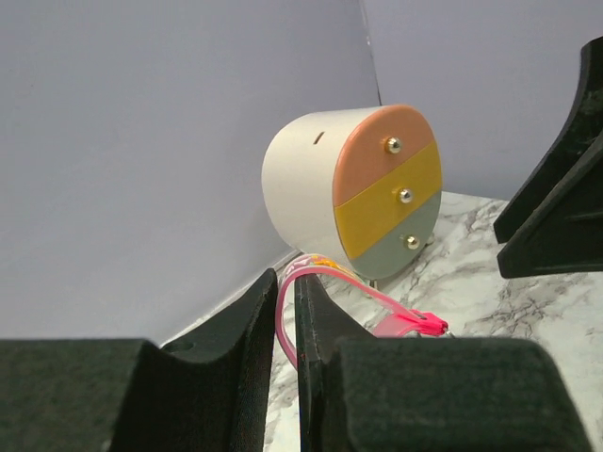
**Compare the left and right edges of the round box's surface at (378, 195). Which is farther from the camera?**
right

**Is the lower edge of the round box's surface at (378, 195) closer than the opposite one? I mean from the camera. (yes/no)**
no

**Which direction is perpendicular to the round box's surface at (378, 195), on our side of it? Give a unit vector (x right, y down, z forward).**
[0.60, 0.19, -0.77]

